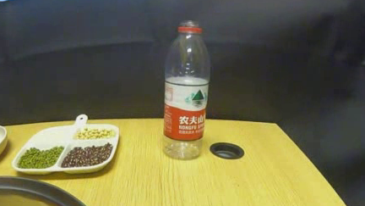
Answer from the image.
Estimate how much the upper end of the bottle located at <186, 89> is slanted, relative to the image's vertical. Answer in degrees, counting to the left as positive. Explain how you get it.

Ends: upper <188, 21>; lower <182, 159>
Result: -3

